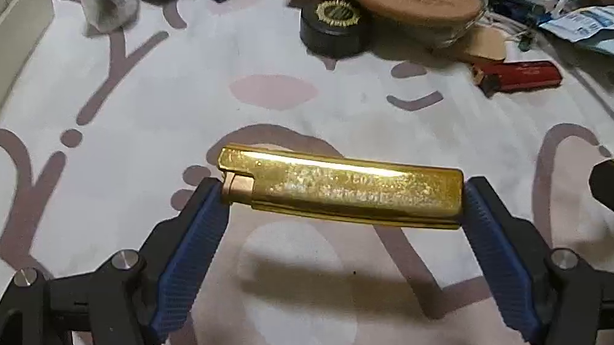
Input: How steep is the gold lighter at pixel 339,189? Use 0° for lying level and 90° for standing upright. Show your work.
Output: Ends: right 462,204; left 217,167
Axis, left to right (right, down, forward): [0.98, 0.16, -0.12]
Up: [0.06, -0.53, -0.84]
Result: 4 deg
